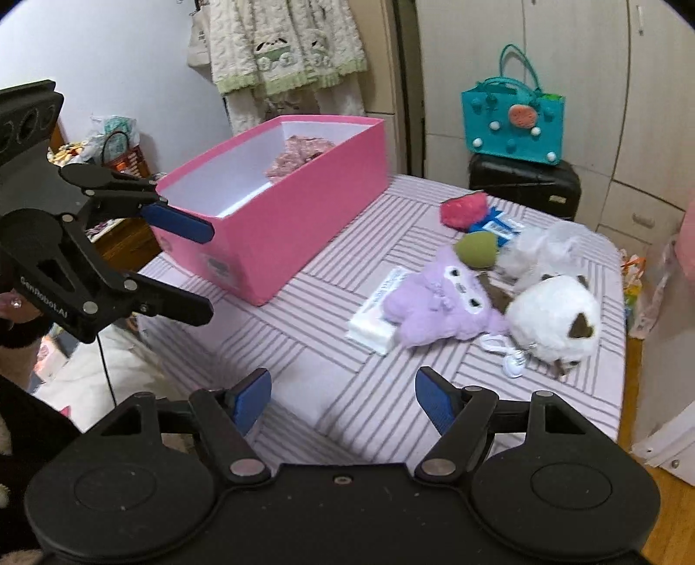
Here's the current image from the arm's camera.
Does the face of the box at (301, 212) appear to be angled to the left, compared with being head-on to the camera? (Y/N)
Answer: N
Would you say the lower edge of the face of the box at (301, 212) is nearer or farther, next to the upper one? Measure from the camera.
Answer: farther
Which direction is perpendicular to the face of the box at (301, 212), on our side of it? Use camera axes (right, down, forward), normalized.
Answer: [0.83, 0.31, -0.46]
